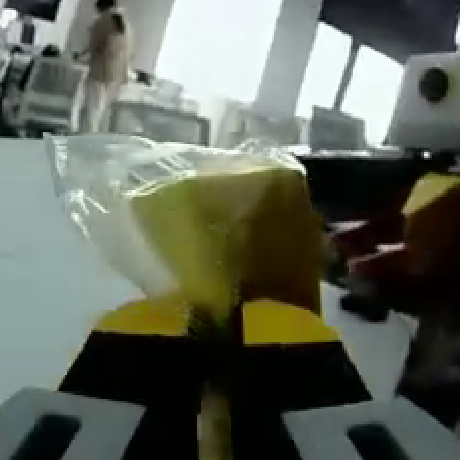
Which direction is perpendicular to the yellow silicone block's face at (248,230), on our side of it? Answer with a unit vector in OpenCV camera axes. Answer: x=0.50, y=-0.04, z=-0.87
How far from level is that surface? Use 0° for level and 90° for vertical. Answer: 61°
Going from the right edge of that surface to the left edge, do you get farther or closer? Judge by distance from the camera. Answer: Closer
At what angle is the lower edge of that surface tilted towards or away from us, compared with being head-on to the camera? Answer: Towards by 3°
